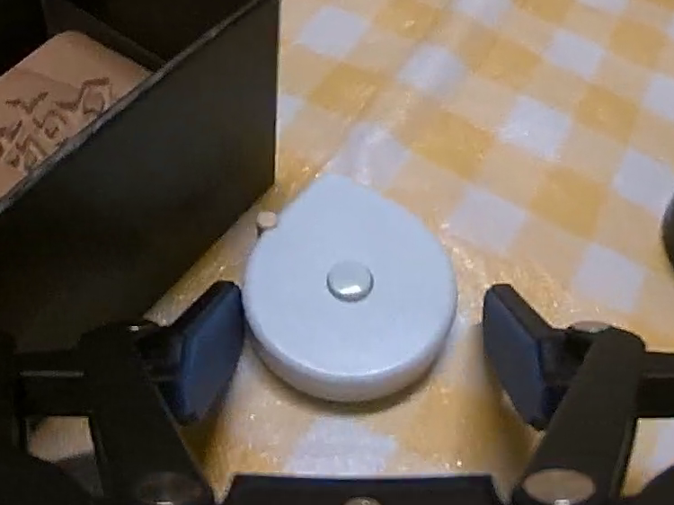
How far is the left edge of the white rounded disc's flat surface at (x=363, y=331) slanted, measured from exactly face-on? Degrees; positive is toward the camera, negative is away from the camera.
5
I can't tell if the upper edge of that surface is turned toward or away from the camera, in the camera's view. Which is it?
away from the camera
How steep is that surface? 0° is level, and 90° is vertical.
4 degrees
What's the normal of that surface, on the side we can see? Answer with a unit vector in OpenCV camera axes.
(0.05, -0.50, -0.86)
